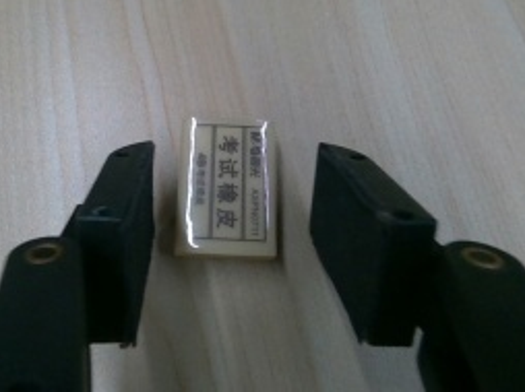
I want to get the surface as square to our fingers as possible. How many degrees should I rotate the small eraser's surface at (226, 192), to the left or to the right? Turn it right by 2°.
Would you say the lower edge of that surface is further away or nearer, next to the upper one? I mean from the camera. Nearer.
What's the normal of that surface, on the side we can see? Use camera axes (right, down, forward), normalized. x=0.14, y=-0.21, z=-0.97
